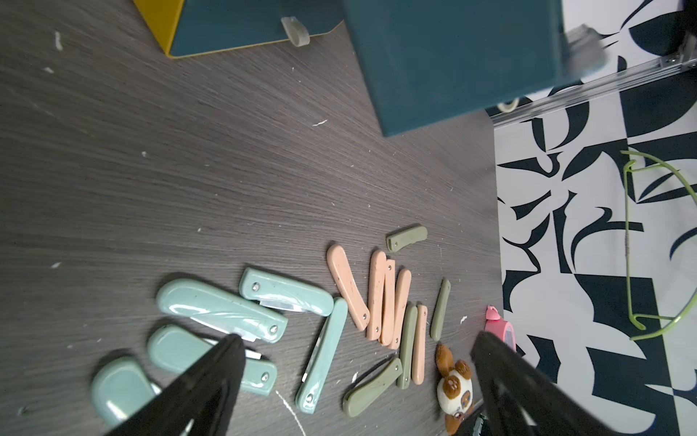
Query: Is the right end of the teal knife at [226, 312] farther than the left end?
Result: Yes.
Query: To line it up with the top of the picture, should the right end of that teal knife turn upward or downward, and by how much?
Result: Turn it 20° up.
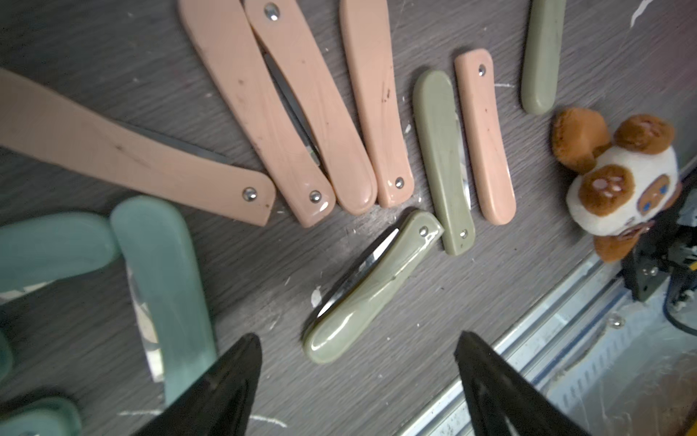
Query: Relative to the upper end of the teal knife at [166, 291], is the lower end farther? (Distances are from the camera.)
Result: Yes.
